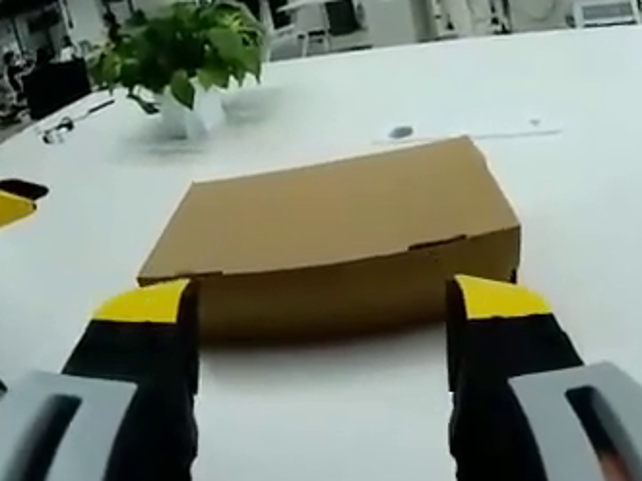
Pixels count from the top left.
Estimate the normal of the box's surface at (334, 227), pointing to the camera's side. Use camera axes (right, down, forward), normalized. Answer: (-0.23, -0.76, -0.60)
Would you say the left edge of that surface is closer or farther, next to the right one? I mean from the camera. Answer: Farther
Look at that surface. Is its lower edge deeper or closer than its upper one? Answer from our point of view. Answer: Closer
